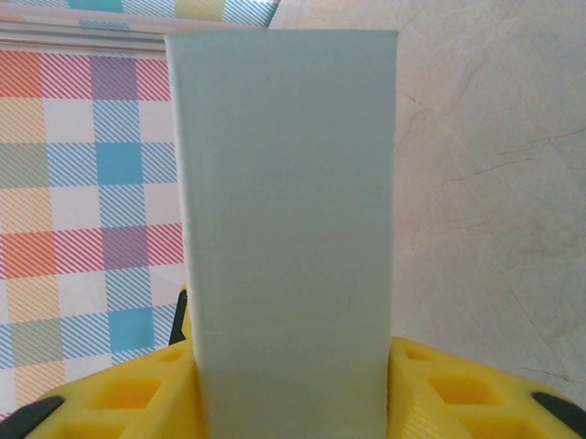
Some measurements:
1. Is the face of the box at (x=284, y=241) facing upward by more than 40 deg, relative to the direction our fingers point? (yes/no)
no
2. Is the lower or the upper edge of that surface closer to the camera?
the upper edge
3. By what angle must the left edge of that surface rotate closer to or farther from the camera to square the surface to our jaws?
turn it 2 deg farther from the camera
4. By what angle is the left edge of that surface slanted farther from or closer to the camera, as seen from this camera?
1 deg closer to the camera
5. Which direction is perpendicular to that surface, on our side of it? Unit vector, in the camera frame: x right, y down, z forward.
x=0.03, y=0.18, z=-0.98
